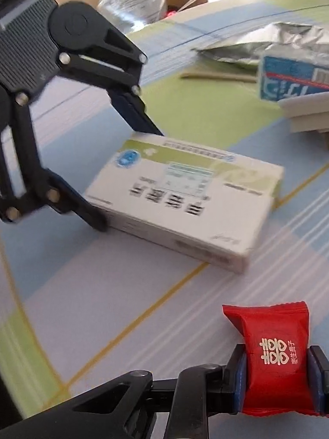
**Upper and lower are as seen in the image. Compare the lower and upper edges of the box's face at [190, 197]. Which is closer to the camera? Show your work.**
Normal (right, down, forward): x=-0.24, y=-0.50, z=-0.83
Result: Lower.

